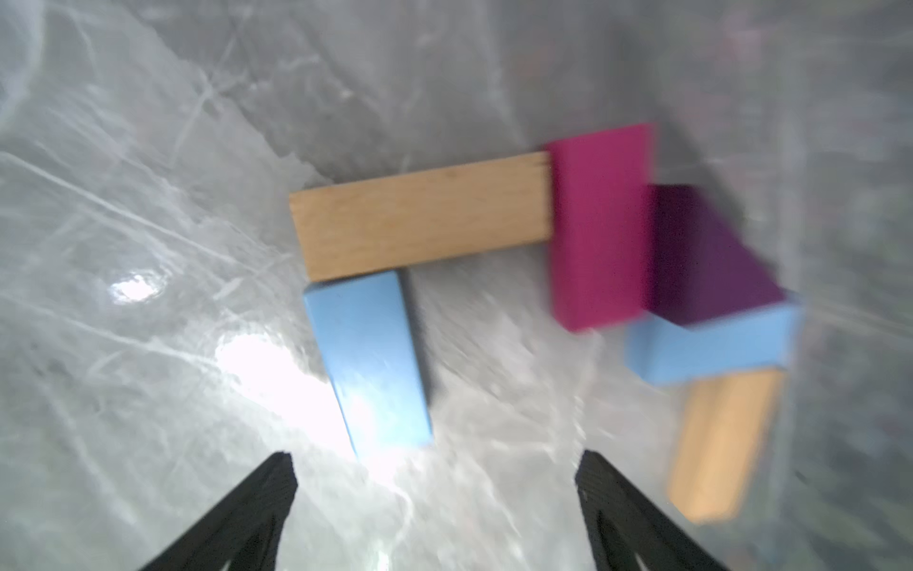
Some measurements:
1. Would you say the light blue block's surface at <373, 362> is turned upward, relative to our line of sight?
no
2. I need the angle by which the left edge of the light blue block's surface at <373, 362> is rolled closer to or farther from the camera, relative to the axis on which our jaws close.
10° closer to the camera
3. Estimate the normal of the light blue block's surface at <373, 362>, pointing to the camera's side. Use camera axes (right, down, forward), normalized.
(0.21, 0.27, -0.94)
